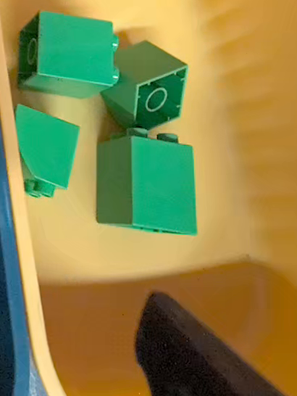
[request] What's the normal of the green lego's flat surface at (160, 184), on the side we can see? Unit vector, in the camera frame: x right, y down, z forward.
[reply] [0.54, -0.05, -0.84]
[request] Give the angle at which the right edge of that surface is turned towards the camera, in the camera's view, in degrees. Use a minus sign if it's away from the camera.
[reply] -34
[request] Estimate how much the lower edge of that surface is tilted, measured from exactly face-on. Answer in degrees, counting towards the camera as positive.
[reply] 5
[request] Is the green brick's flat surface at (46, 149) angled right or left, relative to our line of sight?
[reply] right
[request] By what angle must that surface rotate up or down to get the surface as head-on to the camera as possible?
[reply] turn it 5° down
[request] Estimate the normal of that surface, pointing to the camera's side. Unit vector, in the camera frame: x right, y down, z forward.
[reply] [0.52, -0.02, -0.86]
